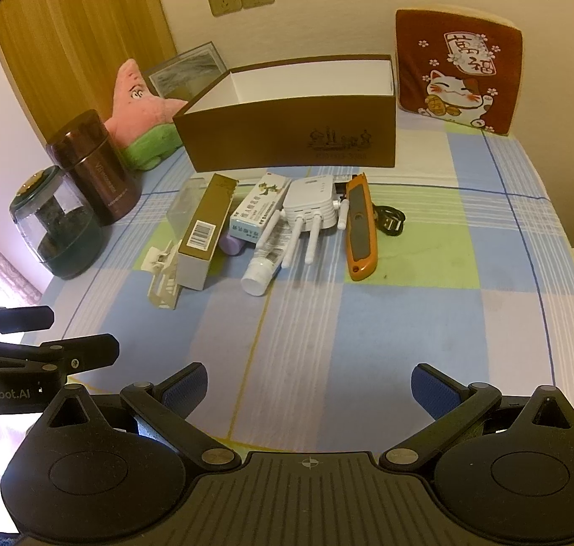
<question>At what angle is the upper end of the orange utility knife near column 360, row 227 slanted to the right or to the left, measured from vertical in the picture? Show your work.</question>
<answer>Ends: upper column 355, row 174; lower column 364, row 280
Result: 5° to the left.</answer>
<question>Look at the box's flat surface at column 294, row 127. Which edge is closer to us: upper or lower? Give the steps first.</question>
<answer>Normal (right, down, forward): [-0.22, 0.82, -0.53]
Result: The upper edge.</answer>
